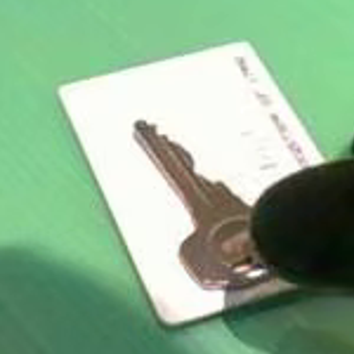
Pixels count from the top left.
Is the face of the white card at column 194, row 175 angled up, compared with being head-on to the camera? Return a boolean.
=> true
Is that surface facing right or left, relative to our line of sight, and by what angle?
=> left by 1°
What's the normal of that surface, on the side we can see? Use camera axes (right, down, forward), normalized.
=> x=-0.03, y=-0.72, z=-0.69
